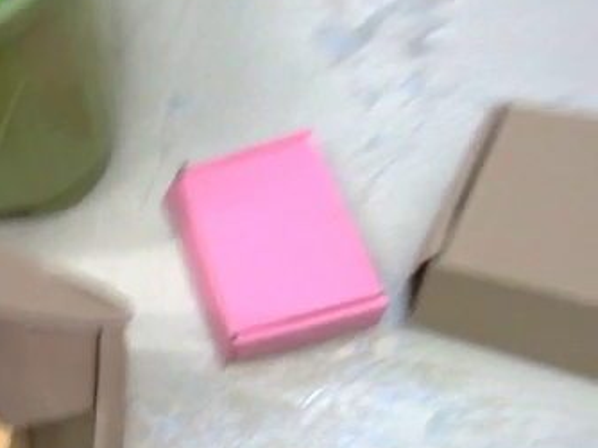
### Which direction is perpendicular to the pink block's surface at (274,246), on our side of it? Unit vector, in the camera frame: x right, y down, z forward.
x=0.02, y=-0.60, z=-0.80

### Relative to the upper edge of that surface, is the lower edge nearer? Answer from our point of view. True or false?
true

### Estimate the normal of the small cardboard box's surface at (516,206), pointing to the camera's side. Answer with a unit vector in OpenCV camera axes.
x=0.01, y=-0.60, z=-0.80

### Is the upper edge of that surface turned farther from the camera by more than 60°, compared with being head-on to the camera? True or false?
false

